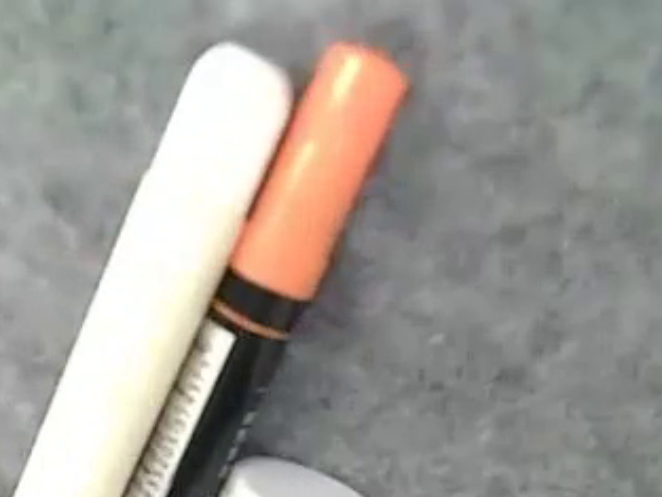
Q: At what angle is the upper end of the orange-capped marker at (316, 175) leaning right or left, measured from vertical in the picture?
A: 25° right
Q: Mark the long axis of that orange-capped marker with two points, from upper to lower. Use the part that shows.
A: (374, 48) and (263, 291)
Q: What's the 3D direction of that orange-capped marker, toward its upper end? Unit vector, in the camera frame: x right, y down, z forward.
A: [0.43, -0.90, -0.02]
